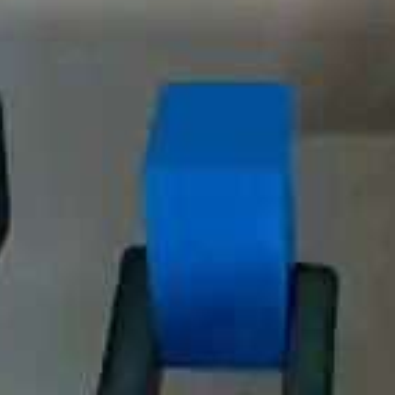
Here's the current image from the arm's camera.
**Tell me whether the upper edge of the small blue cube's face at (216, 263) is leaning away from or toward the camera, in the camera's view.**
toward

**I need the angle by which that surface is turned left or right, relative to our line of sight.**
5 degrees left

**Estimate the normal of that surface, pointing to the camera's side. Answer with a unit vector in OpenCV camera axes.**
(-0.09, 0.55, -0.83)

